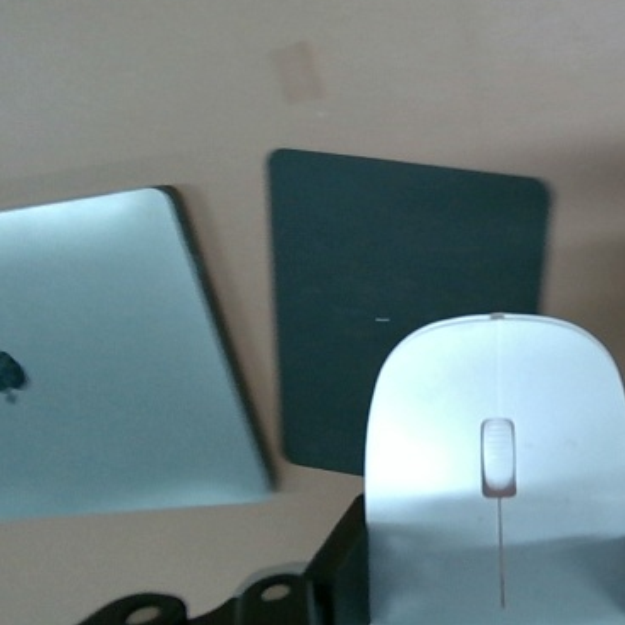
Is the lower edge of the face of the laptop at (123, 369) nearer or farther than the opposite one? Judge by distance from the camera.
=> Farther
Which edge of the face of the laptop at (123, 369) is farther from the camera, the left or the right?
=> Left
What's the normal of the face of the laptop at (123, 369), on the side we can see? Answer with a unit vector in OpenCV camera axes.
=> (-0.42, 0.35, -0.83)
